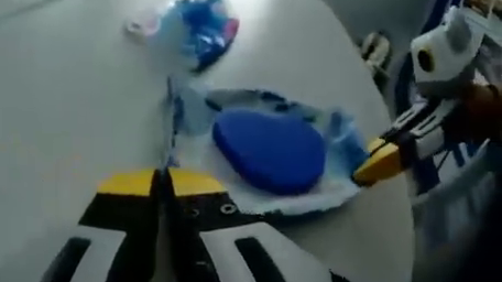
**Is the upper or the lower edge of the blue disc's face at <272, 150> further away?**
upper

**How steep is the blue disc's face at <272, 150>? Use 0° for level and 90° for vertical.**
4 degrees

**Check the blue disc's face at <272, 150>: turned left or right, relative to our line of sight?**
right

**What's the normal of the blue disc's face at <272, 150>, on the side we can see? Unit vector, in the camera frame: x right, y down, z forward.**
(0.45, -0.61, -0.65)

